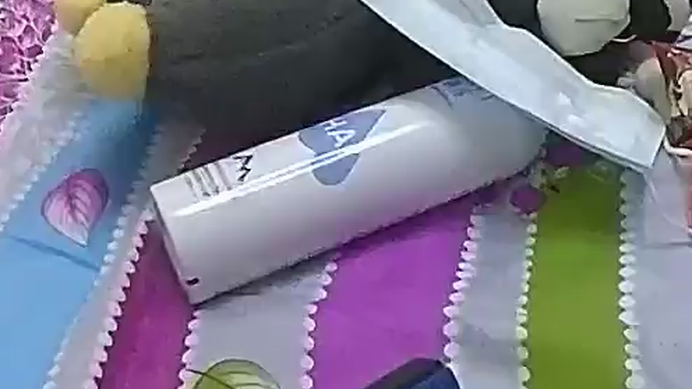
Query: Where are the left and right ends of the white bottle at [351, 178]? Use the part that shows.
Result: [166, 249] and [539, 108]
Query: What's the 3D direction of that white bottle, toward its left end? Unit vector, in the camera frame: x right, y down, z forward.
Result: (-0.90, 0.34, -0.27)
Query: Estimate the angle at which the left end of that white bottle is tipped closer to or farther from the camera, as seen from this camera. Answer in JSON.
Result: {"direction": "closer", "degrees": 17}
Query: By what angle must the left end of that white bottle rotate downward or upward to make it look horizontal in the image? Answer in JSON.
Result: {"turn": "up", "degrees": 21}
